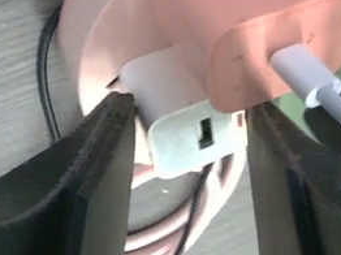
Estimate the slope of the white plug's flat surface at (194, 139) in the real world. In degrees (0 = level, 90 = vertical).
3°.
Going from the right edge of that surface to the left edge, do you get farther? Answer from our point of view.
No.
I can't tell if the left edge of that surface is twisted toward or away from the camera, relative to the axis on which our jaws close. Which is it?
Toward.
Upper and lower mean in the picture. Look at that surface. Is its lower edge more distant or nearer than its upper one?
More distant.
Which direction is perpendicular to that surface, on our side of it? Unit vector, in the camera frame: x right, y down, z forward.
x=0.39, y=0.63, z=-0.67
